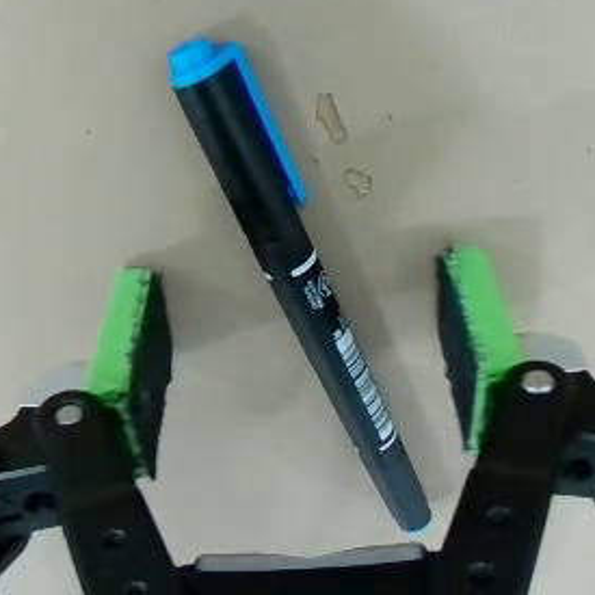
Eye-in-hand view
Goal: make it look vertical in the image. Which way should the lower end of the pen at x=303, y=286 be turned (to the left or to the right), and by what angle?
turn it left by 25 degrees
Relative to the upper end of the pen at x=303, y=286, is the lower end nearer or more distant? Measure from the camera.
more distant
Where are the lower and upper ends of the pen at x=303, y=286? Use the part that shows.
x=419, y=529 and x=190, y=40
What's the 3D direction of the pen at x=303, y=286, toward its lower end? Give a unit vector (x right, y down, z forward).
[0.36, 0.76, 0.53]
